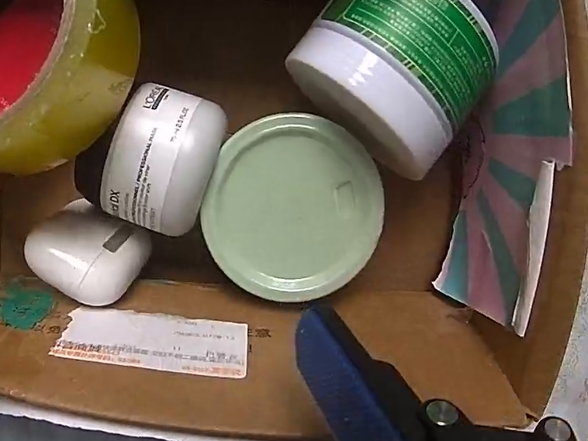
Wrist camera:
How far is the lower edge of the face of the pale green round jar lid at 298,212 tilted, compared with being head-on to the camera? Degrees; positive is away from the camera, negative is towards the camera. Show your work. Normal (right, down, forward): x=0.03, y=0.15, z=-0.99
Result: 7
